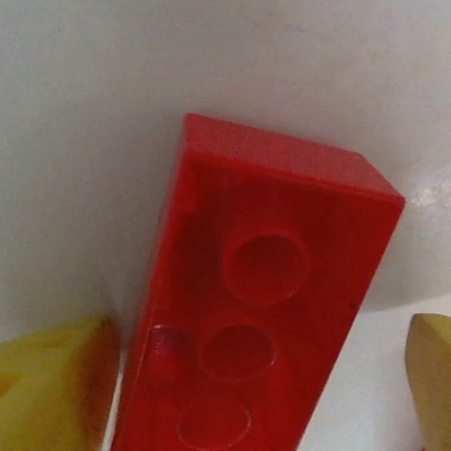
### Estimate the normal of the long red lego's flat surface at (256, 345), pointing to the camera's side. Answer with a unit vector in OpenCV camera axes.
x=0.03, y=0.49, z=-0.87

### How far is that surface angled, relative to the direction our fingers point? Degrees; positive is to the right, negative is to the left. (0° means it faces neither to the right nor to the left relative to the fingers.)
5

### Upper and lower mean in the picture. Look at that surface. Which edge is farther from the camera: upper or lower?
the lower edge

